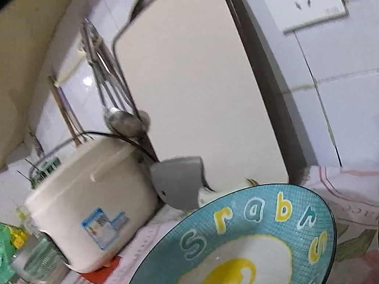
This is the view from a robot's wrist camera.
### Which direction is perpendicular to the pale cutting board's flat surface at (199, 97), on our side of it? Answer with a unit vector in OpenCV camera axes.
x=-0.70, y=0.33, z=-0.63

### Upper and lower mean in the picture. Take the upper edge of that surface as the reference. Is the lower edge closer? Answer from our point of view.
no

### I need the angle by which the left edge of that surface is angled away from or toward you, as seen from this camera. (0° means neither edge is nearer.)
45 degrees away

